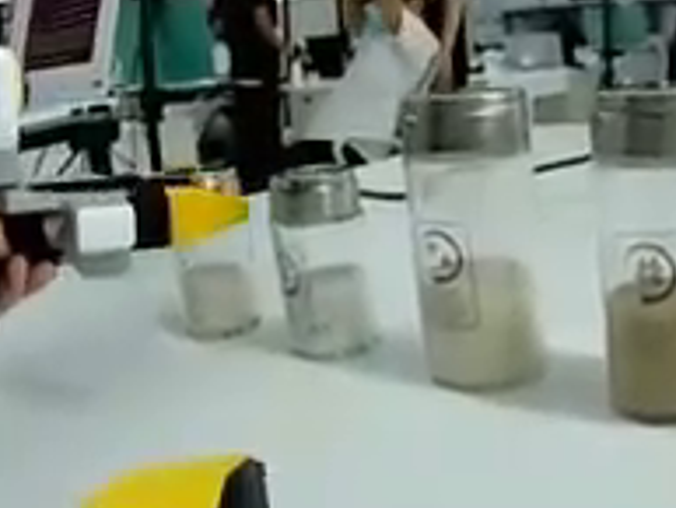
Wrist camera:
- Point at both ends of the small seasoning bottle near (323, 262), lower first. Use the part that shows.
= (340, 358) and (310, 166)
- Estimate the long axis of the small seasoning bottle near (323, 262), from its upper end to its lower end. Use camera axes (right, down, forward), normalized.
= x=0.14, y=0.96, z=0.24
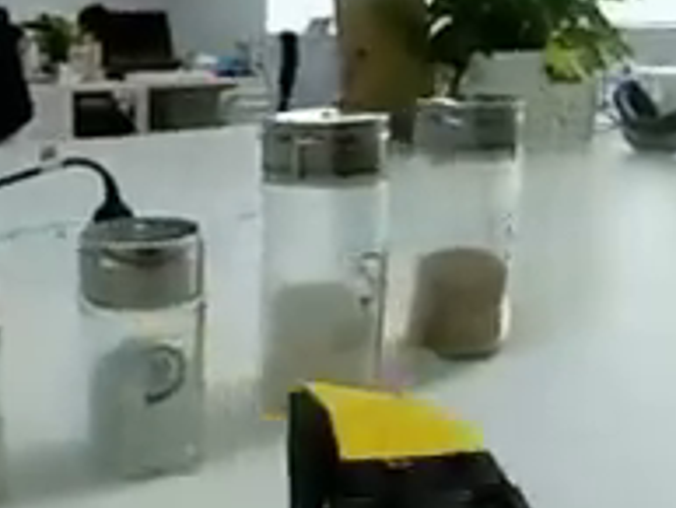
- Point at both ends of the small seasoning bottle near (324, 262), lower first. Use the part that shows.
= (316, 413) and (323, 110)
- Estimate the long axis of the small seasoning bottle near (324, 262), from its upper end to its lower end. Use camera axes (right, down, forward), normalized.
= x=0.00, y=0.97, z=0.24
